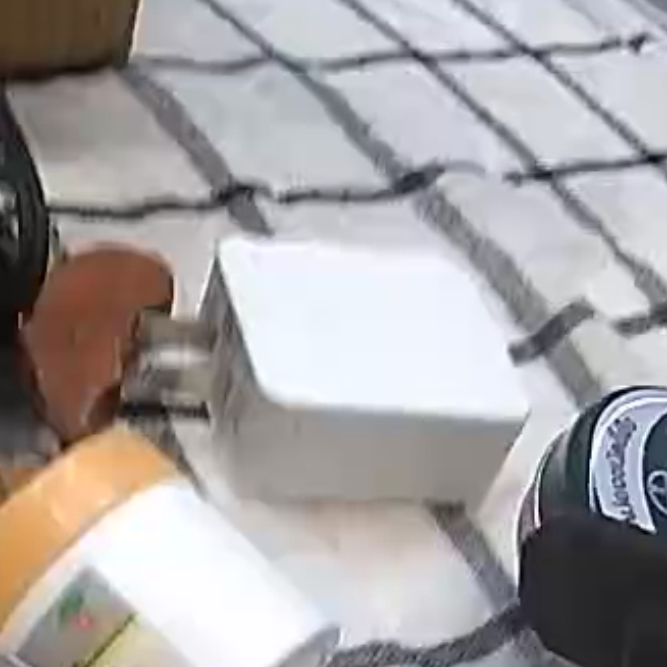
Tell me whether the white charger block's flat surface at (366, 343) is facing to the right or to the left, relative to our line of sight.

Right

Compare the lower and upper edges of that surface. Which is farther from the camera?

Upper

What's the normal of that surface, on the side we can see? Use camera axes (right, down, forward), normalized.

[0.31, -0.74, -0.60]

